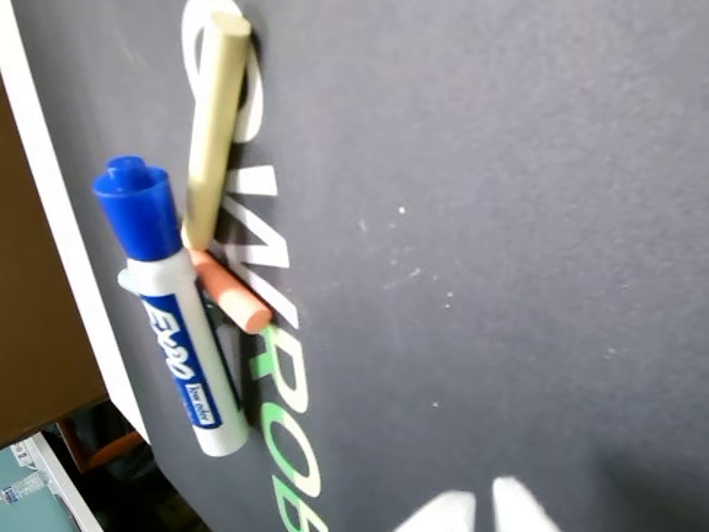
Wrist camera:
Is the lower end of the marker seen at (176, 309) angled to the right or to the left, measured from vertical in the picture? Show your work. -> Ends: lower (227, 454); upper (123, 156)
Result: right
